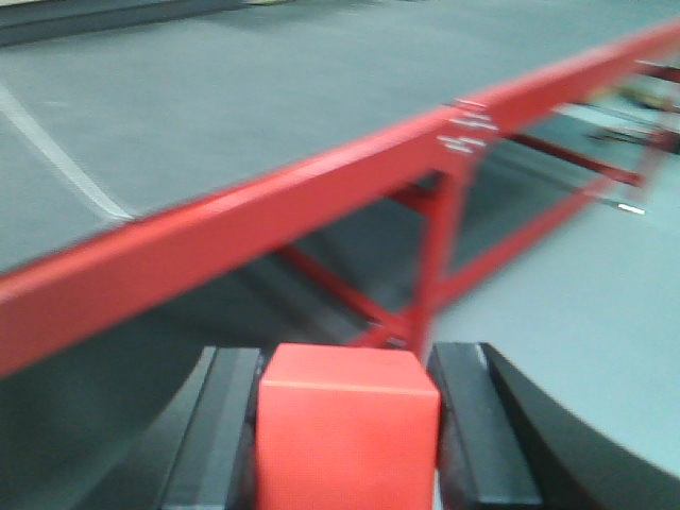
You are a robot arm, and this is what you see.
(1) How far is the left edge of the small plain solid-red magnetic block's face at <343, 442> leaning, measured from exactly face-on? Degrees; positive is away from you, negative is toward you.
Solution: 2
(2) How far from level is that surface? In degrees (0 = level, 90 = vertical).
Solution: 59 deg
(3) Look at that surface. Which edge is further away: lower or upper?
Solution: the lower edge
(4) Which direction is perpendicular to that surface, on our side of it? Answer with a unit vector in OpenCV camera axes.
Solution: (-0.03, 0.11, -0.99)
